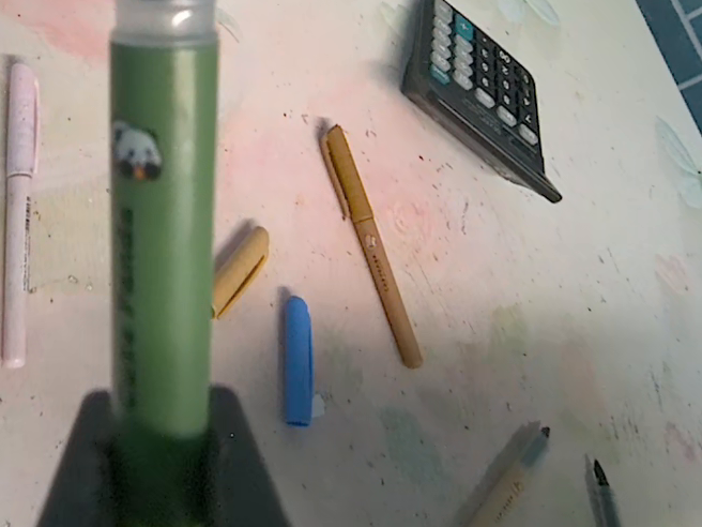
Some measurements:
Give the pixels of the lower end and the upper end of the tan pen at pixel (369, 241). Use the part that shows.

(416, 368) and (327, 128)

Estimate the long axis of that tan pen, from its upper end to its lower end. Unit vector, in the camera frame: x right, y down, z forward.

x=0.34, y=0.94, z=0.00

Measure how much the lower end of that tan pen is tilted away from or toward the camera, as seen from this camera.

1 deg toward.

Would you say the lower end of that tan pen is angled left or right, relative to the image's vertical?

Right.

